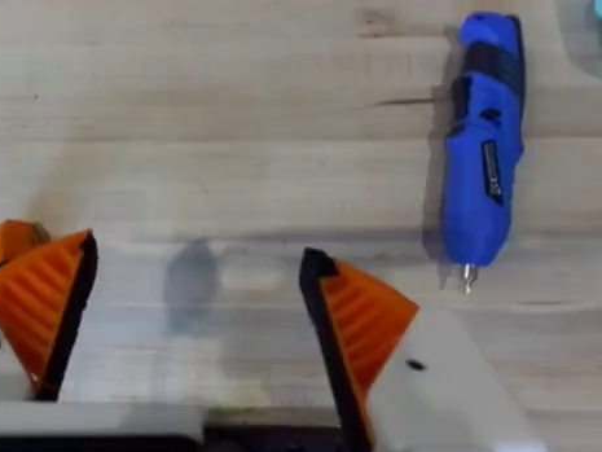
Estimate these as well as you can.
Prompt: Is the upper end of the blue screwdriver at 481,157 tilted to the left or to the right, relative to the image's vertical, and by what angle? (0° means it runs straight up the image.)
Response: 7 degrees right

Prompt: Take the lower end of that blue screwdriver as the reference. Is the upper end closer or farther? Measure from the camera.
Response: farther

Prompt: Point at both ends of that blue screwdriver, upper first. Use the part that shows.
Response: 499,9 and 464,293

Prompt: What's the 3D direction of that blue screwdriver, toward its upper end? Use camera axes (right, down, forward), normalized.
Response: (0.14, -0.99, 0.10)

